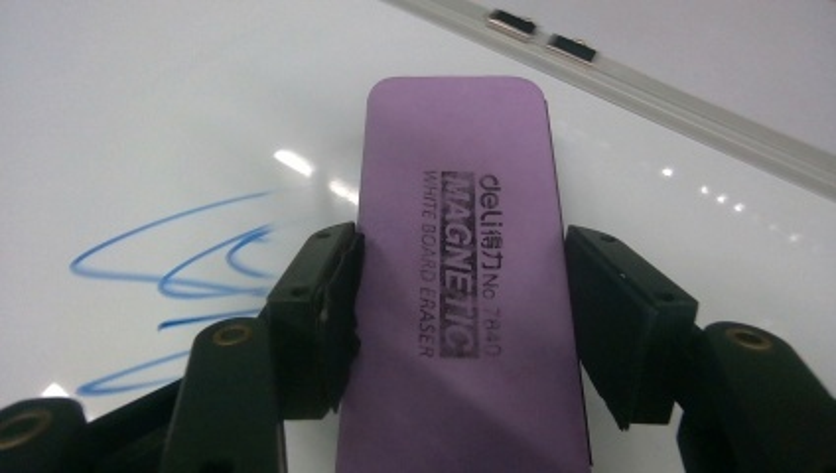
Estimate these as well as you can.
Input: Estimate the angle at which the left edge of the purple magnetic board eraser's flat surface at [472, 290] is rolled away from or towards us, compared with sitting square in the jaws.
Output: 3° away from us.
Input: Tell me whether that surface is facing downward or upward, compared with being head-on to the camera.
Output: Upward.
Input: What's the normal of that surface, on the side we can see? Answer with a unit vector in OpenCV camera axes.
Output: [-0.04, -0.34, -0.94]
